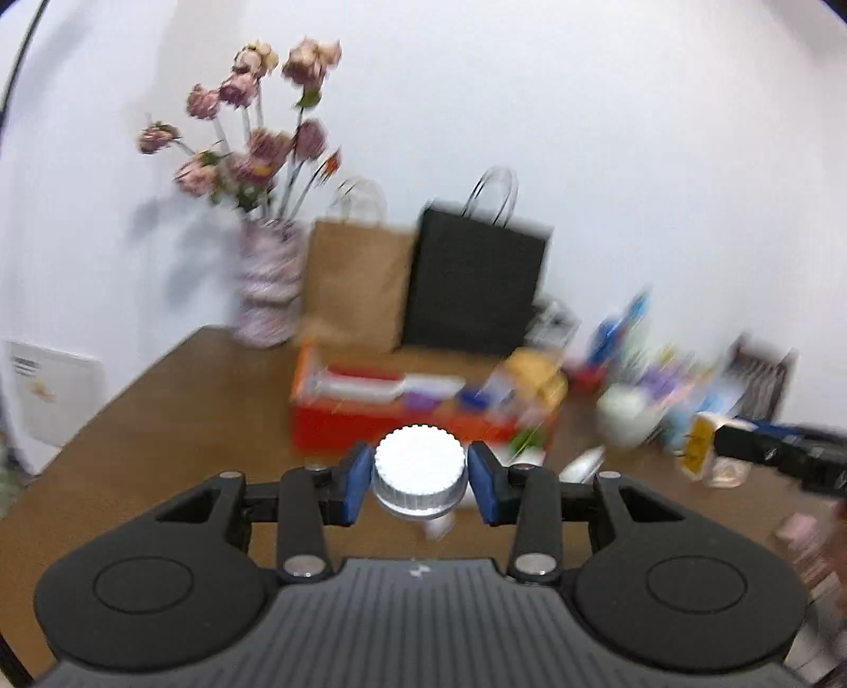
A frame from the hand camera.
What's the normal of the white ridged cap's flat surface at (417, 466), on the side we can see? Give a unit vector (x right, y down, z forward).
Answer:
[-0.02, -0.84, -0.54]
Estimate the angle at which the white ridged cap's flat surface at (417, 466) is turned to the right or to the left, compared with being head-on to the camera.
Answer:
Left by 2°
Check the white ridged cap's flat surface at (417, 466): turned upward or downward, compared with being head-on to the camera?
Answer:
Up
